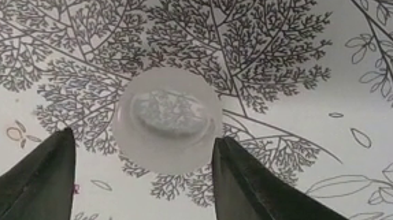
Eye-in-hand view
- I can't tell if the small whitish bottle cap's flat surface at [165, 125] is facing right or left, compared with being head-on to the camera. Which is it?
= left
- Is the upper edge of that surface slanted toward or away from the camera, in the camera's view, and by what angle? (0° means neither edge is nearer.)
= toward by 33°
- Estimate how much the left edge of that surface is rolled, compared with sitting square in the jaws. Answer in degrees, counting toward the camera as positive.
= -11
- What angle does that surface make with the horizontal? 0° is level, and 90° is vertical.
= 3°
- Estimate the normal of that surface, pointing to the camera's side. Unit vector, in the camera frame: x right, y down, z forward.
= (-0.13, 0.52, -0.85)
